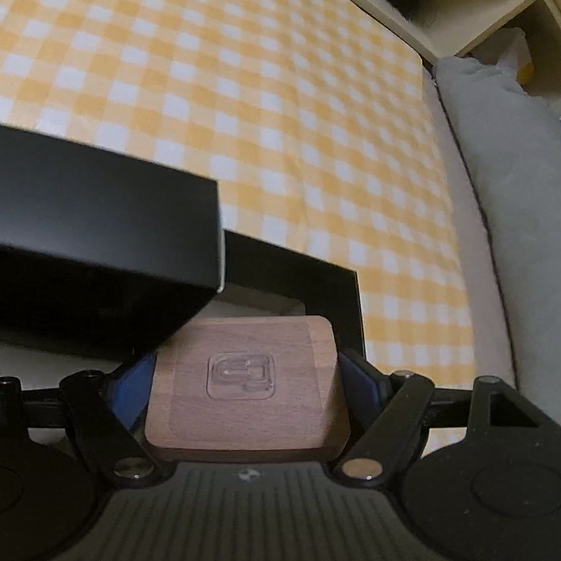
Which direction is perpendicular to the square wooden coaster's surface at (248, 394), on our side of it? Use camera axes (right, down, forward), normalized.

(0.03, -0.63, -0.77)

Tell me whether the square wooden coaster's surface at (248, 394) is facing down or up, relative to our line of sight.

up

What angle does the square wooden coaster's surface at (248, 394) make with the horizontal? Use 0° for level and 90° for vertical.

40°

